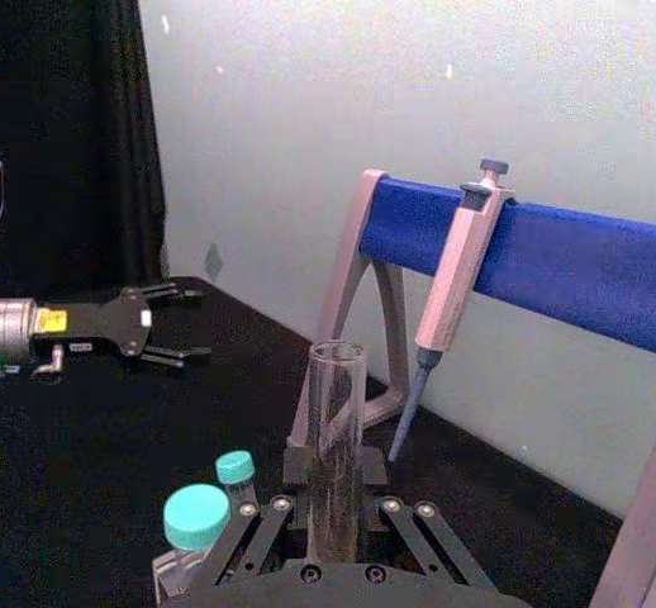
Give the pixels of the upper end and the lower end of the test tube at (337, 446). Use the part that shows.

(340, 341) and (332, 563)

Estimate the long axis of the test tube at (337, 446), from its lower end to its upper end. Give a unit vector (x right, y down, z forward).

[0.03, -0.99, -0.16]

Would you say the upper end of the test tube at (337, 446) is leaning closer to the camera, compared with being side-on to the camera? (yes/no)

yes

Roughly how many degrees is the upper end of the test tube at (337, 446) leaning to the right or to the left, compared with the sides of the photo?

2 degrees to the right

